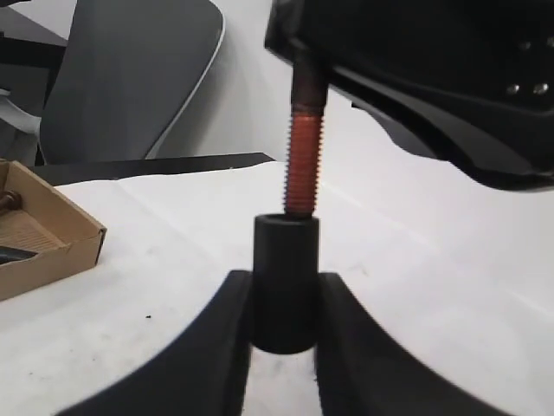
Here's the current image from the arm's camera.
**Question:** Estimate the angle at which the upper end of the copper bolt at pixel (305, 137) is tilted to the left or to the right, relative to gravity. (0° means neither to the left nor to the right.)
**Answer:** To the left by 15°.

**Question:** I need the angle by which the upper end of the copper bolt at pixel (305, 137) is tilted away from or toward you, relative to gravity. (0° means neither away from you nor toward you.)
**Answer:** Away from me by 6°.

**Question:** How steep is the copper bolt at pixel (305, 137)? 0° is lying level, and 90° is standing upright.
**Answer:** 74°.

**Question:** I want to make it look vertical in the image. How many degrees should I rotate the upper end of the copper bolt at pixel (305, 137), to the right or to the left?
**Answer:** Turn it to the left by 5°.

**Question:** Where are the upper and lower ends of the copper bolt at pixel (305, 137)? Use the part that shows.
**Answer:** (312, 52) and (298, 217)

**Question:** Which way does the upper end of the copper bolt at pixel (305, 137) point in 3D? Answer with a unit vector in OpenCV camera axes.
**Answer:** x=0.06, y=-0.96, z=-0.28

